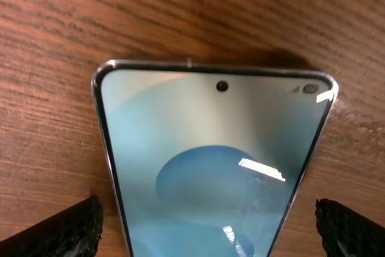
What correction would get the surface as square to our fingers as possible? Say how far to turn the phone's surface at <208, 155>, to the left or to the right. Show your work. Normal (right, down, forward): [0.05, 0.55, -0.84]
Fingers: [0.09, -0.44, 0.89]
Result: Turn it 8° left
